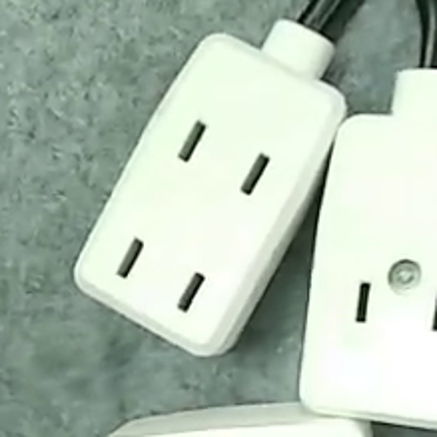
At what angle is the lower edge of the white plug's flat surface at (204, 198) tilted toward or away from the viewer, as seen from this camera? 4 degrees toward.
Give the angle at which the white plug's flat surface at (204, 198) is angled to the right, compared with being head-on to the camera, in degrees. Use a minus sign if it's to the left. -9
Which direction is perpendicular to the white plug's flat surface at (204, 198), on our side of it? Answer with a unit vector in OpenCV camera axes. [-0.14, -0.05, -0.99]
